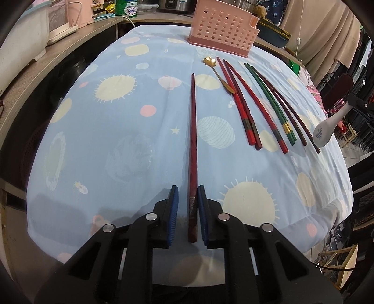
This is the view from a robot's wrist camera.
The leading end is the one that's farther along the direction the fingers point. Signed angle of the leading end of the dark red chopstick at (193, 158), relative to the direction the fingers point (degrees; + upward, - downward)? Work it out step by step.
Ends: upper (192, 73); lower (192, 242)
Axis, lower to upper (right, down, forward): (0.02, -0.87, 0.50)
Fingers: (-0.01, -0.27, 0.96)
Result: 45
